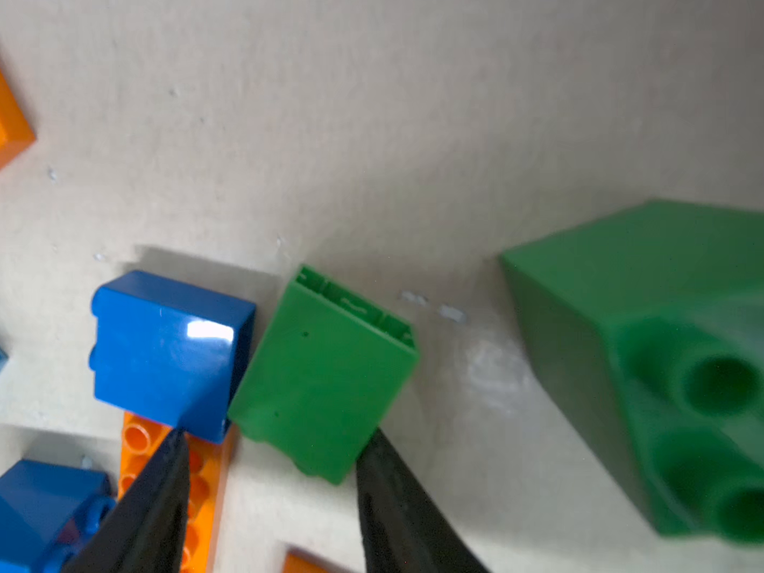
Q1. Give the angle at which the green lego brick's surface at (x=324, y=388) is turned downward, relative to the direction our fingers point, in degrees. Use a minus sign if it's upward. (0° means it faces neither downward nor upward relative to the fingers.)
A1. -16

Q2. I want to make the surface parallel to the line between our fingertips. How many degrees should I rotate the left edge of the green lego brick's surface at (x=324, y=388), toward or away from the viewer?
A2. turn it toward the viewer by 10°

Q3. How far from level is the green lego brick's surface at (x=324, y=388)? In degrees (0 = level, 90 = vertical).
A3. 3°

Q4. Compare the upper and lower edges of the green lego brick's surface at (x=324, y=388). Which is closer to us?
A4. upper

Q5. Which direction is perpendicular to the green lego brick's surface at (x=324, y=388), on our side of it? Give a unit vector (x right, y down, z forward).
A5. x=0.10, y=0.28, z=-0.96

